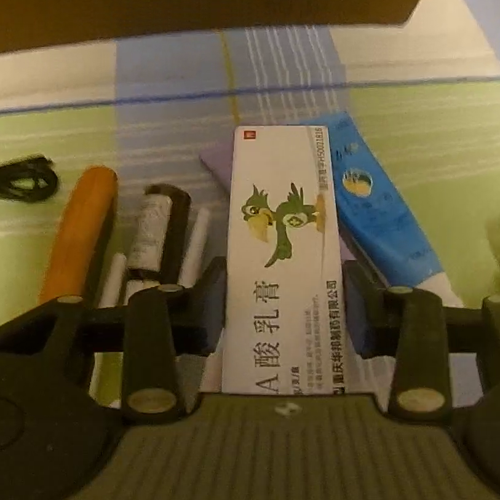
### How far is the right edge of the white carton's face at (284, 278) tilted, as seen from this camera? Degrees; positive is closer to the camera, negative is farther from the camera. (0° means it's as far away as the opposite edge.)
0

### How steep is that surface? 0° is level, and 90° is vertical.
13°.

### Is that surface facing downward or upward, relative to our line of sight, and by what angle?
21° up.

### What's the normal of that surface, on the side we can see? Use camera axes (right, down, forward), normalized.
[-0.06, -0.42, -0.91]

